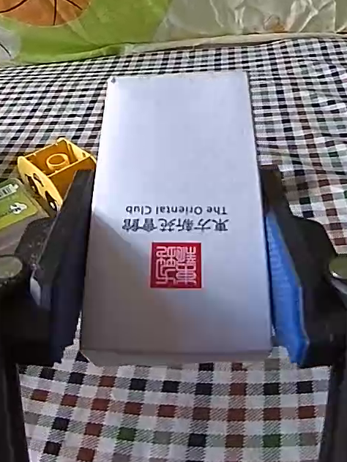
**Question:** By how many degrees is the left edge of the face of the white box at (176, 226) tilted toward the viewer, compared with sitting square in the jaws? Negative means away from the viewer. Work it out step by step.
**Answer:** Normal (right, down, forward): [-0.03, -0.37, -0.93]
Line between the fingertips: [1.00, 0.00, 0.01]
Result: -2

